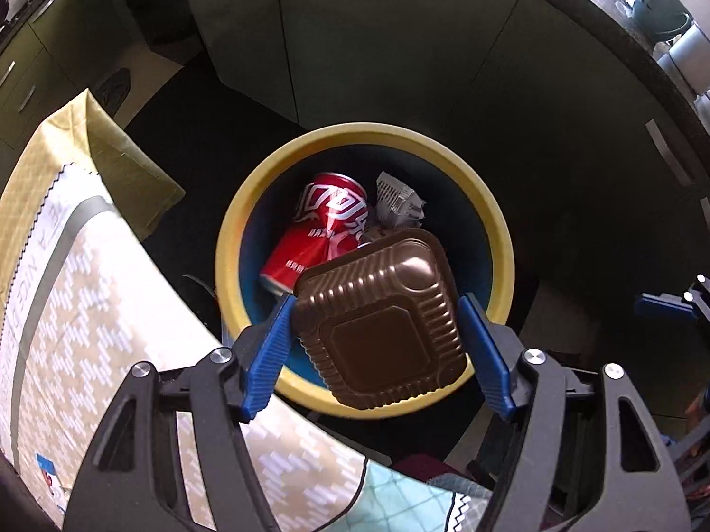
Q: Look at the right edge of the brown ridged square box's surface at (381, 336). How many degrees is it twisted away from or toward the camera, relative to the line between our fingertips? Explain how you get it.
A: Normal (right, down, forward): [-0.15, 0.25, -0.96]
Line between the fingertips: [1.00, 0.01, -0.06]
Result: Toward the camera by 5°.
